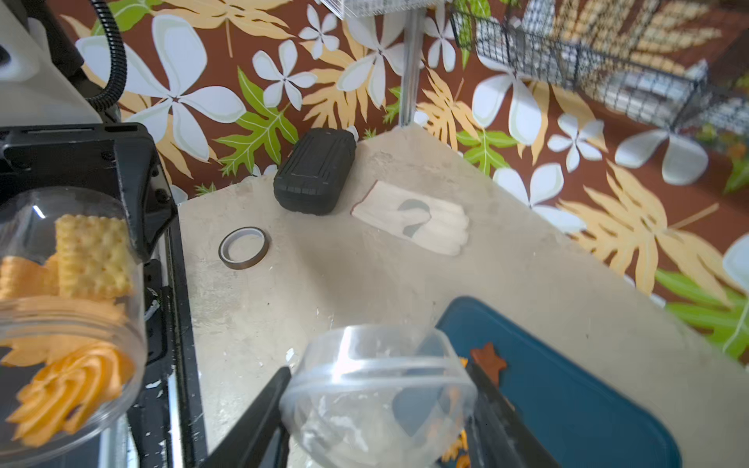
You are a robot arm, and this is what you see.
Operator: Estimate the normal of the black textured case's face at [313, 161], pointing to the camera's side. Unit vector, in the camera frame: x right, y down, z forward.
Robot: x=0.01, y=-0.66, z=-0.75
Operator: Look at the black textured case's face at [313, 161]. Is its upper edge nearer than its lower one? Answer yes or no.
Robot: No
